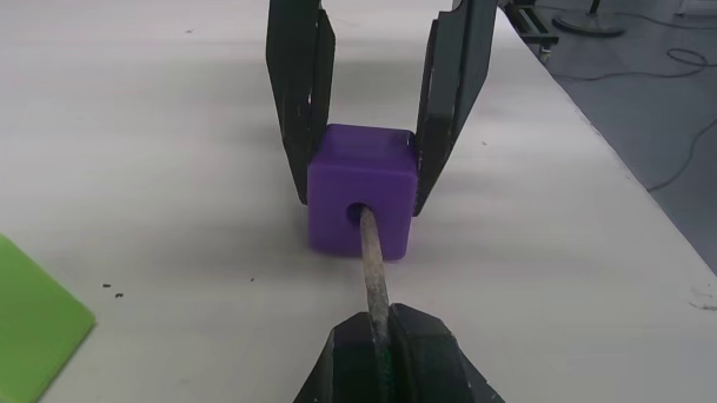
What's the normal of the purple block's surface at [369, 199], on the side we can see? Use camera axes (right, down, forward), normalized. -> x=-0.10, y=0.47, z=-0.88
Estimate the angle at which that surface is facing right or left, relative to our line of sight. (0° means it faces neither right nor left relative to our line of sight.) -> 5° left
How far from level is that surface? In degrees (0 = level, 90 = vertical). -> 83°
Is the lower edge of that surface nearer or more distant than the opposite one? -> more distant
